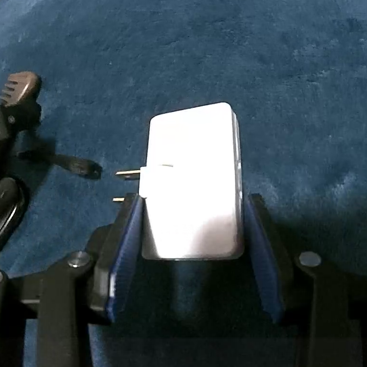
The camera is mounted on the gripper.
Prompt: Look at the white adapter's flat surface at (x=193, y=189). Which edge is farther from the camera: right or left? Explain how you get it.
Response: Normal (right, down, forward): x=-0.27, y=-0.27, z=-0.92
Result: left

